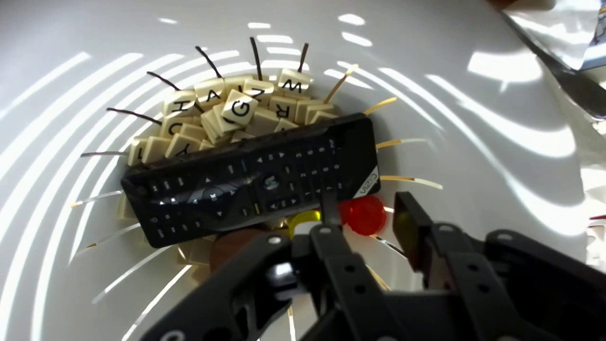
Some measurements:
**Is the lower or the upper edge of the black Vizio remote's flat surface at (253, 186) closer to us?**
Upper

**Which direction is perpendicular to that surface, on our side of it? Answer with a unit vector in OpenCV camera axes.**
[0.10, 0.27, -0.96]

